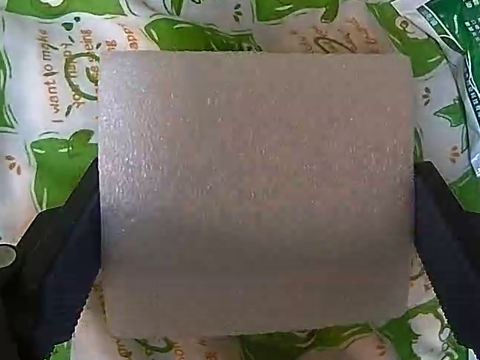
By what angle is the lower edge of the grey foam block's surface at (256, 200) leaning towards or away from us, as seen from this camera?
10° away.
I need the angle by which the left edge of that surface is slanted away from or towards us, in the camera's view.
7° towards.
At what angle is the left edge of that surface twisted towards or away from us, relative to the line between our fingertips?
7° towards.
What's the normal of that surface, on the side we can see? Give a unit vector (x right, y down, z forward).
[0.09, 0.12, -0.99]
